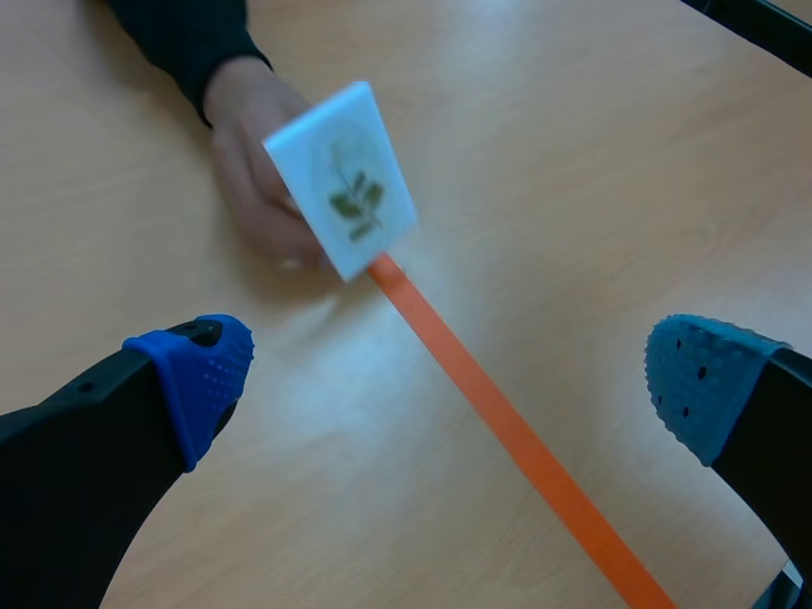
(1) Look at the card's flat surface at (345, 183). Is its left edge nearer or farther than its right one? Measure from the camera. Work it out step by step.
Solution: Normal (right, down, forward): [0.59, 0.41, -0.70]
Result: Nearer.
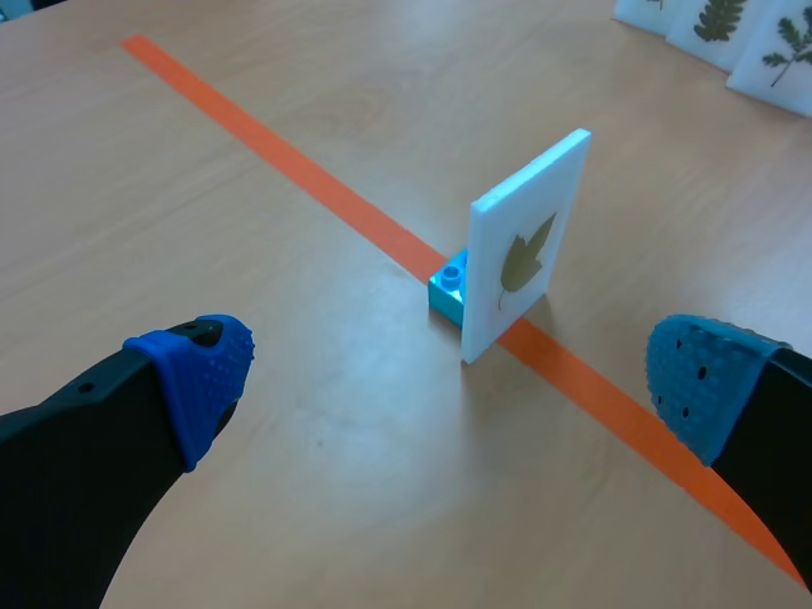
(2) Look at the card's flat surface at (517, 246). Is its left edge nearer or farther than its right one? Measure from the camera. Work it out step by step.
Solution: Normal (right, down, forward): [0.68, 0.55, -0.49]
Result: Nearer.
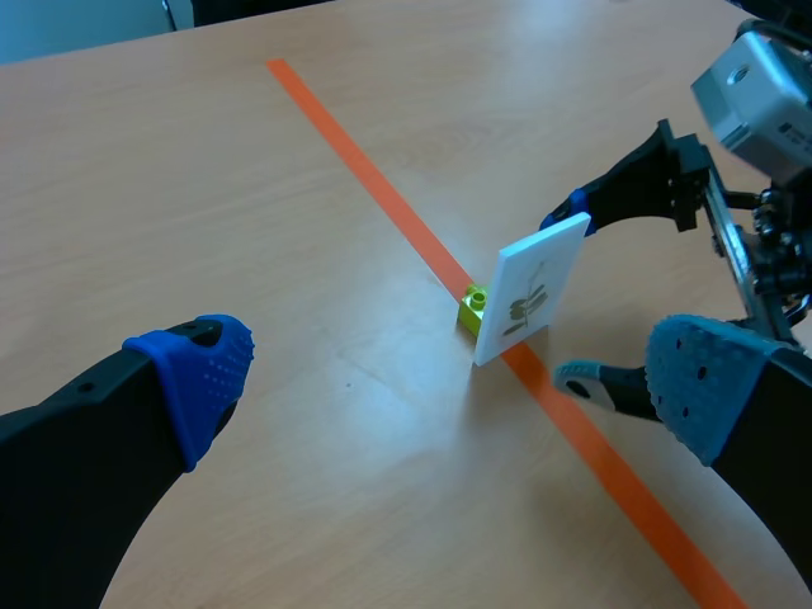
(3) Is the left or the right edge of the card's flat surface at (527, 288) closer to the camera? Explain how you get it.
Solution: Normal (right, down, forward): [0.54, 0.65, -0.53]
Result: Left.
